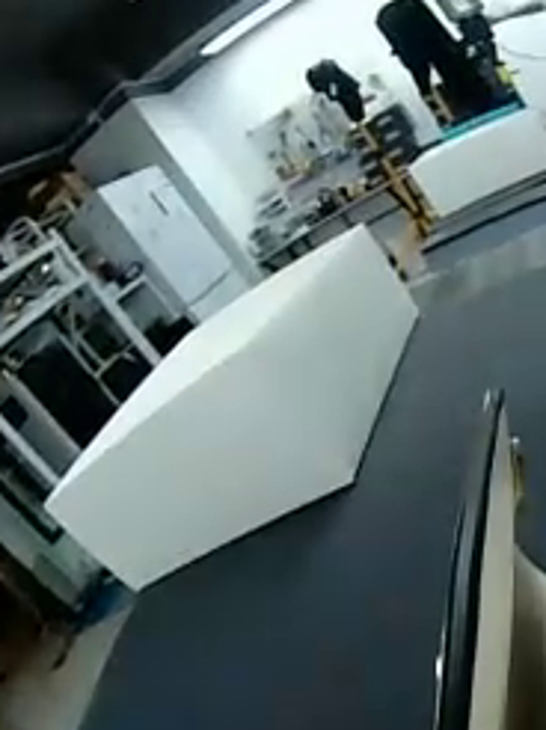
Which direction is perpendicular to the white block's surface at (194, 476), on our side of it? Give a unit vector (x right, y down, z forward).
x=-0.34, y=0.39, z=-0.86
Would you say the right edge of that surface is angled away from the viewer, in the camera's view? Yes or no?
No
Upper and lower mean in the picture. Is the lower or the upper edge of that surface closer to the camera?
The upper edge
